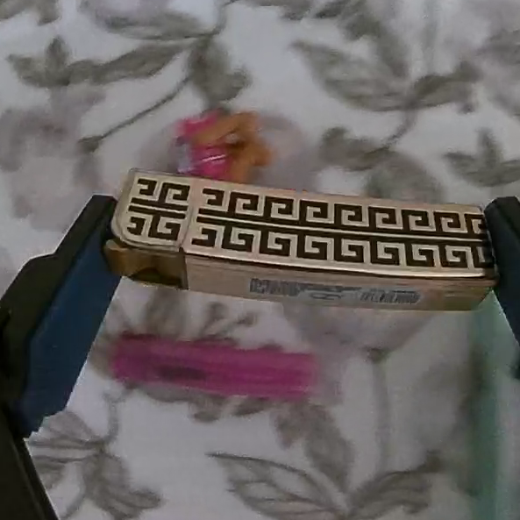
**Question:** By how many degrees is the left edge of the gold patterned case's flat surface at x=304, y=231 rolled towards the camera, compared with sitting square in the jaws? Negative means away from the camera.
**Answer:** 5

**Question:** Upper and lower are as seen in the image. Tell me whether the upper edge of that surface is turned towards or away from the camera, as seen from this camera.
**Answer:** away from the camera

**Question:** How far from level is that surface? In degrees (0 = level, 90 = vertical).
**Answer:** 23°

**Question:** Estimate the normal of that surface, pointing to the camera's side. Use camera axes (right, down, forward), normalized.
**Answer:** (0.04, -0.51, -0.86)

